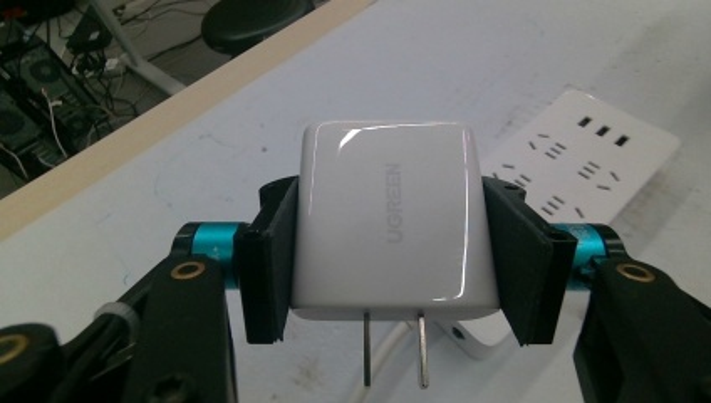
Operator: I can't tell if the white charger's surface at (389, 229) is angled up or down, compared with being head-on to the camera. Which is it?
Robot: up
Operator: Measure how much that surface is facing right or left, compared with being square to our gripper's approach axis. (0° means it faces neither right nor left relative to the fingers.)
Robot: 7 deg left
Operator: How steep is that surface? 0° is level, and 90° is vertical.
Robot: 13 deg
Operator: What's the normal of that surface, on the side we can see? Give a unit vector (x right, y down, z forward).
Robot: (-0.10, -0.37, -0.92)
